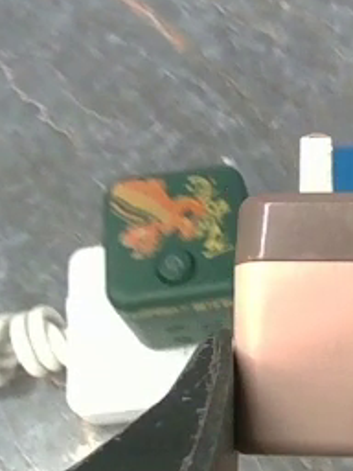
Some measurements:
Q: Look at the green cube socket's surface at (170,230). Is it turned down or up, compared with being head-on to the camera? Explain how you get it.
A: Normal (right, down, forward): [-0.21, -0.43, -0.88]
Result: up
